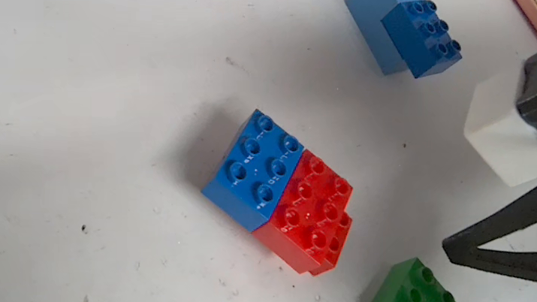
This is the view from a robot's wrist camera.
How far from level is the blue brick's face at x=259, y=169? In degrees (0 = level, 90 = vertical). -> 6°
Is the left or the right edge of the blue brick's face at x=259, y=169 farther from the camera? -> the right edge
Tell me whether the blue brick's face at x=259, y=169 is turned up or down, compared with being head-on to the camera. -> up
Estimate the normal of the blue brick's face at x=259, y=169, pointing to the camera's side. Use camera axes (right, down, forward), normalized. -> (0.41, -0.40, -0.82)
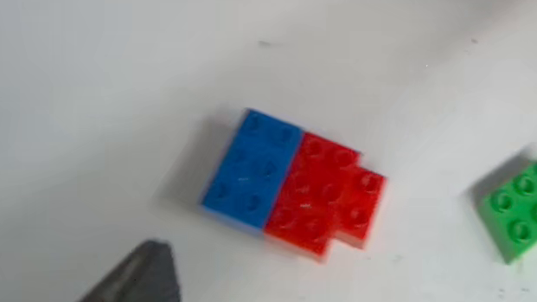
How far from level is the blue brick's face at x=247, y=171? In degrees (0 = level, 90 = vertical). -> 5°
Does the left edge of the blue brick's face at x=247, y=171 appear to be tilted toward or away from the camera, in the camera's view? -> away from the camera
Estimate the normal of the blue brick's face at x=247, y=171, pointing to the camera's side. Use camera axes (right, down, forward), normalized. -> (-0.13, -0.28, -0.95)
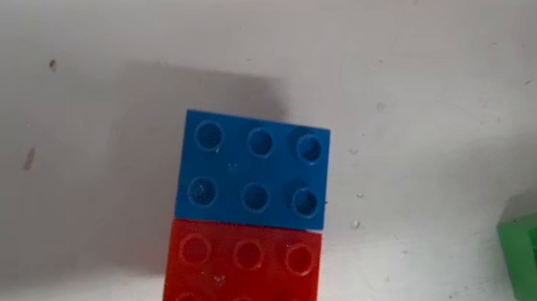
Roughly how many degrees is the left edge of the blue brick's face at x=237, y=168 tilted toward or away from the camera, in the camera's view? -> 5° toward the camera
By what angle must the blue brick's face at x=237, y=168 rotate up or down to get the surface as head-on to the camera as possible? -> turn it 4° down
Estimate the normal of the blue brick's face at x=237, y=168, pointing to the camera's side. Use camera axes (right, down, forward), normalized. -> (0.14, -0.10, -0.98)
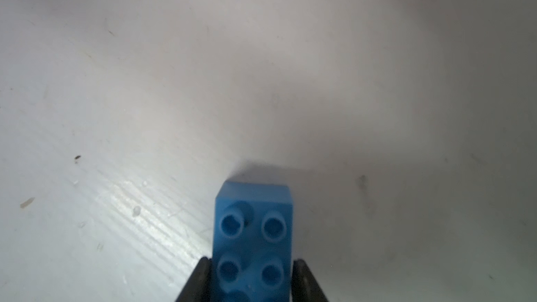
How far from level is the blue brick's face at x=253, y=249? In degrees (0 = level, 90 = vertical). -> 12°
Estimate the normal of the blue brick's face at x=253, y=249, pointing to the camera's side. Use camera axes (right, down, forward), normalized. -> (0.11, 0.02, -0.99)
